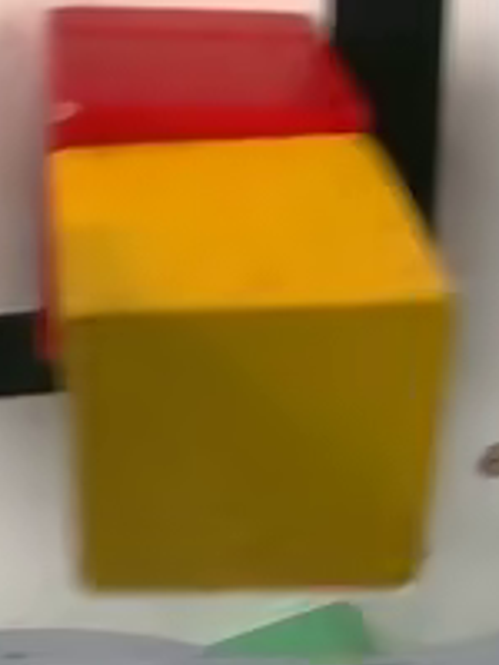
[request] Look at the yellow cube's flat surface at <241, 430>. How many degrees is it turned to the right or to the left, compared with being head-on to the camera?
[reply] 10 degrees to the right
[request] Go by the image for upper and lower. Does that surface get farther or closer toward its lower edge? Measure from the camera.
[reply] Farther
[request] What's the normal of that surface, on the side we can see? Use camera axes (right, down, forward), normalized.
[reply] (0.16, 0.48, -0.86)
